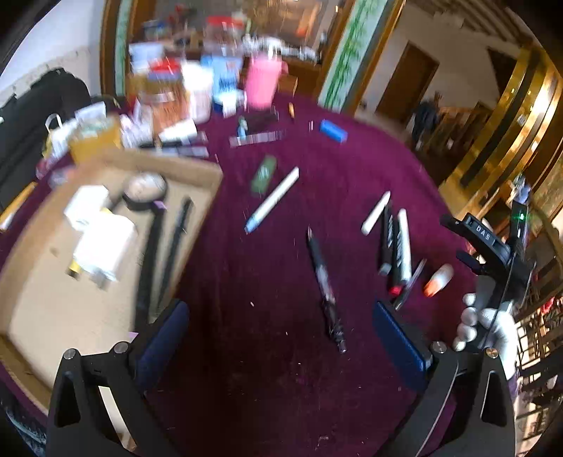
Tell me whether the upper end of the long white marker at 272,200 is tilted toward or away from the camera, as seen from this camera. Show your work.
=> Ends: upper 299,168; lower 244,232
Axis, lower to upper (right, down, forward): (0.44, -0.63, 0.64)
Result: Away from the camera.
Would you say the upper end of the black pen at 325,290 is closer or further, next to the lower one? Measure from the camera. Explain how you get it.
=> Ends: upper 308,227; lower 341,354
Axis, lower to upper (right, down, forward): (-0.16, -0.80, 0.58)
Result: Further.
